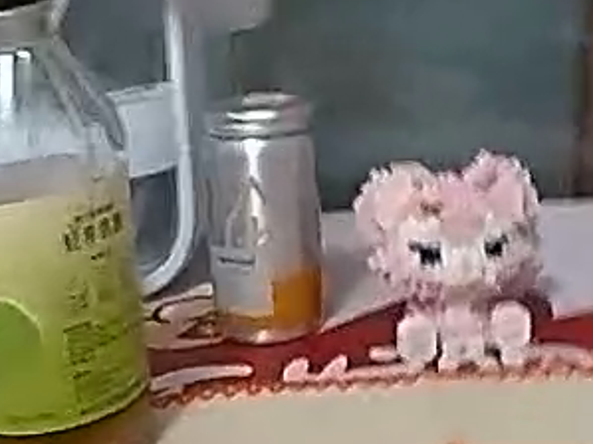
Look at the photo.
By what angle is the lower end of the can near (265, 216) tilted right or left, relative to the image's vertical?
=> 4° right.
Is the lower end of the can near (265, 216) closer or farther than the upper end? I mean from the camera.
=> Farther.
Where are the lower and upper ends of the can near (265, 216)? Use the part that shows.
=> (275, 340) and (257, 93)
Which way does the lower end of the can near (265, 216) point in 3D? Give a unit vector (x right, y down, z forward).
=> x=0.08, y=0.97, z=0.23
